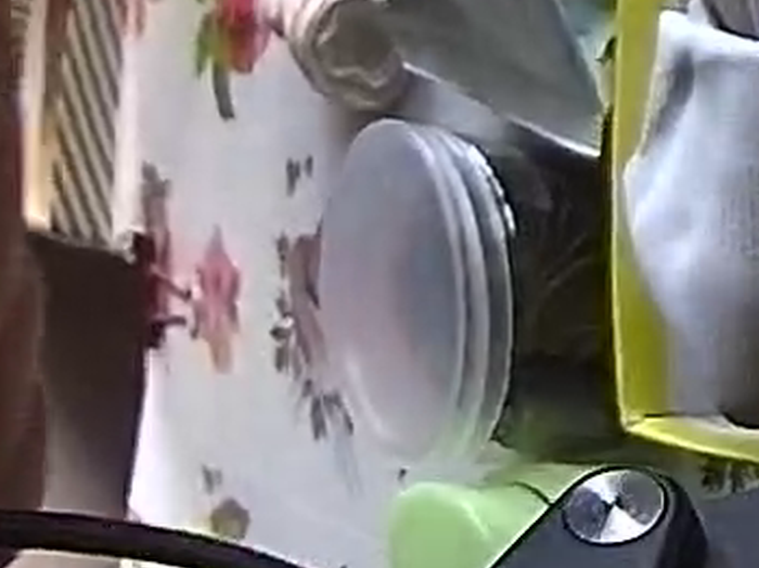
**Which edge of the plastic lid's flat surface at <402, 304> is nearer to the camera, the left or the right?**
right

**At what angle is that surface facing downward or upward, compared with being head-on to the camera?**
4° down

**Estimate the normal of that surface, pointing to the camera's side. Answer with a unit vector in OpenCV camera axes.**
(-0.90, 0.02, -0.43)

